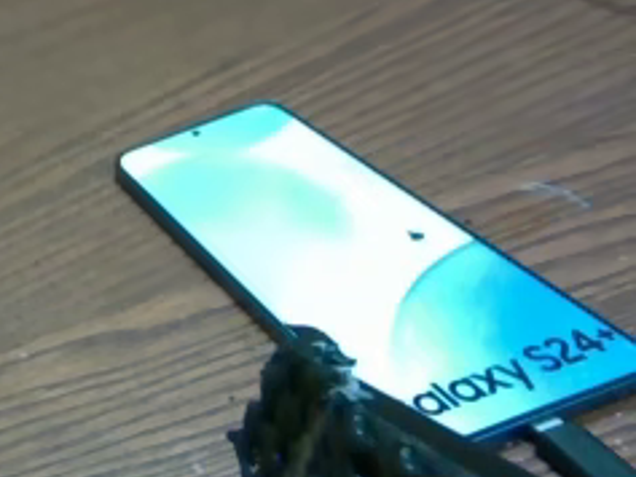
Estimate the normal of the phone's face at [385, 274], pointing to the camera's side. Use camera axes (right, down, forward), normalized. (0.03, -0.74, -0.68)
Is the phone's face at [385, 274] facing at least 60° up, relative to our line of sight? No
